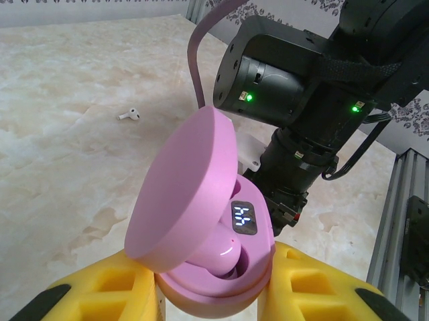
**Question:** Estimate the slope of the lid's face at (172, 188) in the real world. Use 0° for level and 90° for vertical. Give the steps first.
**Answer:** Normal (right, down, forward): (-0.74, -0.54, -0.40)
Up: (0.32, -0.67, -0.67)
Result: 67°.

